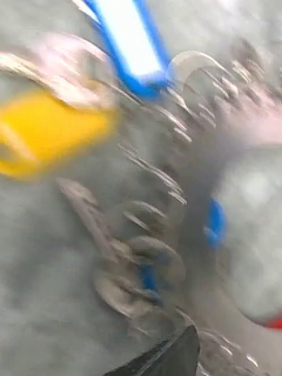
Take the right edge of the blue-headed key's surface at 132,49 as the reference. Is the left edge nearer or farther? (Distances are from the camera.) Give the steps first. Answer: Normal (right, down, forward): [0.34, -0.20, -0.92]
Result: Nearer
